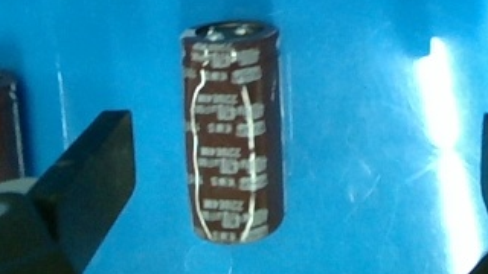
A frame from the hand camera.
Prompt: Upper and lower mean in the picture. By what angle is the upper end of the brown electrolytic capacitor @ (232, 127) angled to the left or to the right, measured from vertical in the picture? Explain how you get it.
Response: Ends: upper (230, 21); lower (235, 244)
Result: 1 deg left

